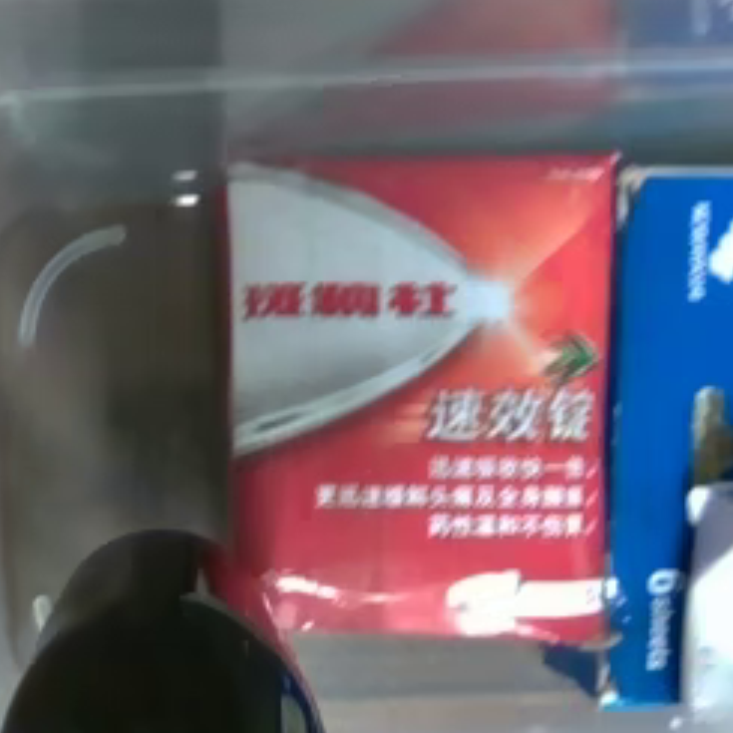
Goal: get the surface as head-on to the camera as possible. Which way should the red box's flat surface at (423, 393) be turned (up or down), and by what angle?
turn it up by 1°
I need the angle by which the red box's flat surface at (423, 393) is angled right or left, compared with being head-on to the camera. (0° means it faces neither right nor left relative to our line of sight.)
right by 17°
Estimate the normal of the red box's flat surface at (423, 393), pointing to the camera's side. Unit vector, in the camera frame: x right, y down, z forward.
x=0.24, y=0.00, z=-0.97
